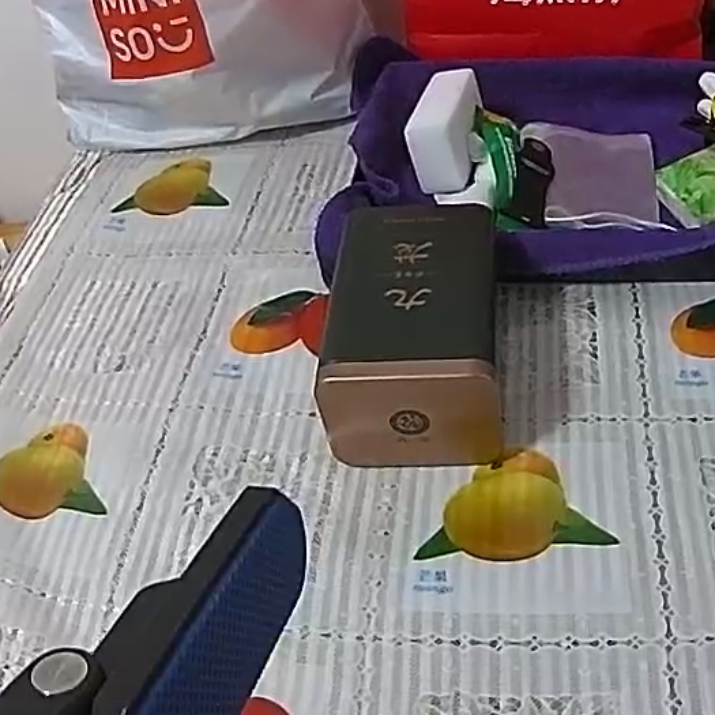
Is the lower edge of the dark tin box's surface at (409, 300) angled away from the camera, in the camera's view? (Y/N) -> N
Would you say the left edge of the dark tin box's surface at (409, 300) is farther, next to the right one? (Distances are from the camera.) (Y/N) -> Y
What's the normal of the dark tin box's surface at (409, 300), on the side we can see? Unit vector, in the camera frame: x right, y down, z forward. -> (-0.17, -0.67, -0.73)
